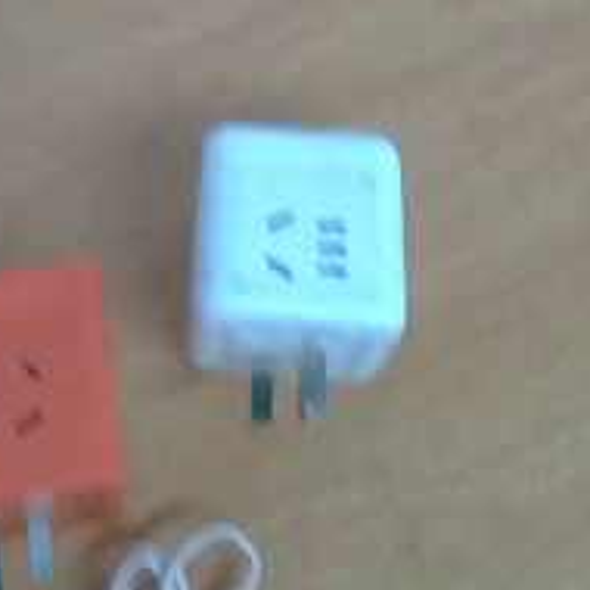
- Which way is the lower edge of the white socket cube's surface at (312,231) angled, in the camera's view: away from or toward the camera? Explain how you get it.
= Normal (right, down, forward): (0.13, -0.32, -0.94)
Result: toward the camera
